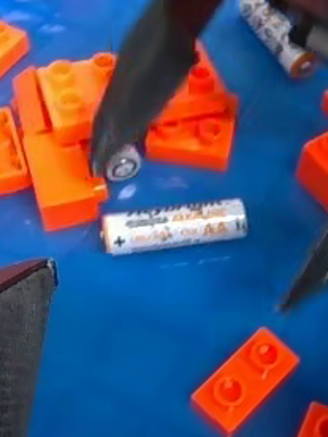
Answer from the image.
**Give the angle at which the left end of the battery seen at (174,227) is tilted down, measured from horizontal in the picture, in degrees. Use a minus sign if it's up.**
7

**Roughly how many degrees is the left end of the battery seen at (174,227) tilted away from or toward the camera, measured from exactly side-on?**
toward by 7°

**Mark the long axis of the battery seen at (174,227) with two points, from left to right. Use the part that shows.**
(101,236) and (246,218)

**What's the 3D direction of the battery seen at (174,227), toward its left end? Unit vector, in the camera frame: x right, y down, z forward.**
(-0.99, 0.12, -0.11)

